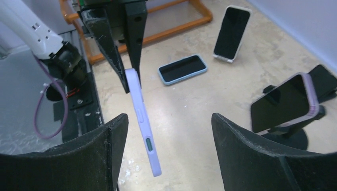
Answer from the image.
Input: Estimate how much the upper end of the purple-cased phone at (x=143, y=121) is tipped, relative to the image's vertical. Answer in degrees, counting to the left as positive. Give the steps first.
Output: Ends: upper (x=129, y=68); lower (x=157, y=175)
Result: 15
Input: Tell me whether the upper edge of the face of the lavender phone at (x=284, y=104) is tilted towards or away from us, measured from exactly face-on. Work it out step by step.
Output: Normal (right, down, forward): x=-0.98, y=-0.17, z=-0.10
Result: Away
